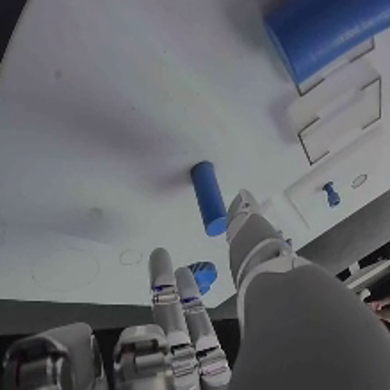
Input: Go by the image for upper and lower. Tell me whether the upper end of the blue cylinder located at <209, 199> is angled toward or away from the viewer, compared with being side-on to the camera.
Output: away from the viewer
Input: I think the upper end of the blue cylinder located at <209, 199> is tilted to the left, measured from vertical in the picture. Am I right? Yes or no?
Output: yes
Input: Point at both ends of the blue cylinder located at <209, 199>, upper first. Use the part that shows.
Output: <200, 162> and <218, 235>
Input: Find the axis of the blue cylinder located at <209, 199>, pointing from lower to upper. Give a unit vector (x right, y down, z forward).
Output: [-0.21, -0.76, 0.61]
